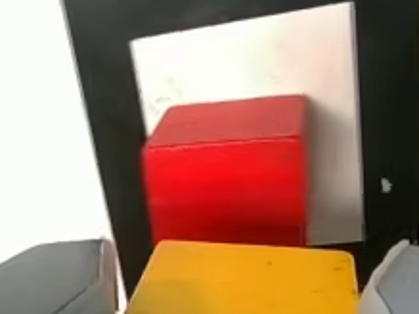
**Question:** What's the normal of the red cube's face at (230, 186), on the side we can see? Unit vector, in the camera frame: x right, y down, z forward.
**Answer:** [-0.12, 0.28, -0.95]

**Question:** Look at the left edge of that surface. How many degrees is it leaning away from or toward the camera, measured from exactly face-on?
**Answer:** 6 degrees away from the camera

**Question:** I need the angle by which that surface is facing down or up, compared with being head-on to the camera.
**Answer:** 18 degrees down

